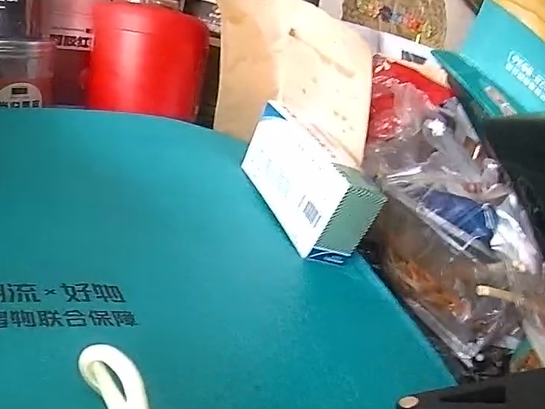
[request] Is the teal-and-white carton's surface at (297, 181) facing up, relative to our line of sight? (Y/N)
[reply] Y
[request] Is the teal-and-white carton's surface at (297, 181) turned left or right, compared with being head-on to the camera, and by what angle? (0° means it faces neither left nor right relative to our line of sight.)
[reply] 52° left
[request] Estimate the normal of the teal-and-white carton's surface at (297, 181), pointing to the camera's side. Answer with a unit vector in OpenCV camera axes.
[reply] [-0.81, -0.14, -0.58]
